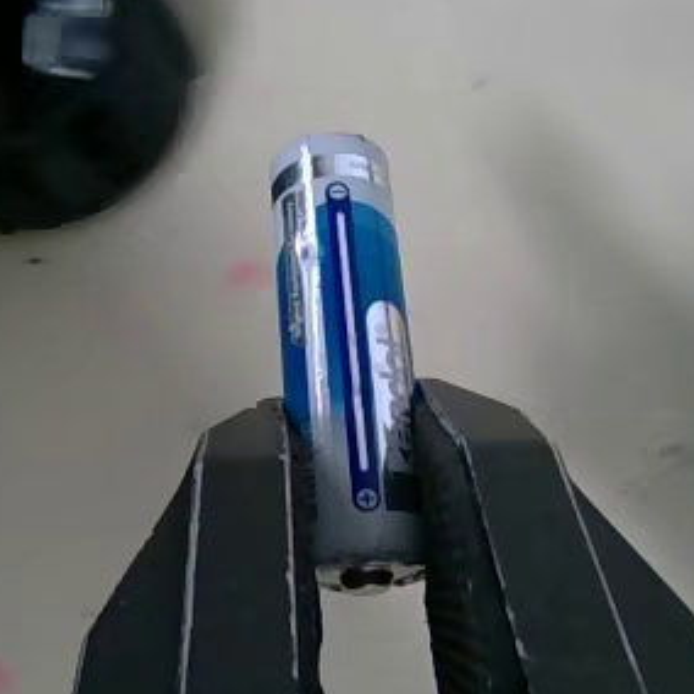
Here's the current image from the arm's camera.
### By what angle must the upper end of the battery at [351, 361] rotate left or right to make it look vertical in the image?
turn it right by 6°

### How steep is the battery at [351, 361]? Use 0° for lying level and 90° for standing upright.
14°

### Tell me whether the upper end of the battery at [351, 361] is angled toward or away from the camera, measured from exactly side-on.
away

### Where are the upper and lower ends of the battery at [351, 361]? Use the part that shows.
[328, 133] and [373, 590]

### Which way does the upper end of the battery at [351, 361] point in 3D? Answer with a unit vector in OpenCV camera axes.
x=-0.09, y=-0.87, z=0.49

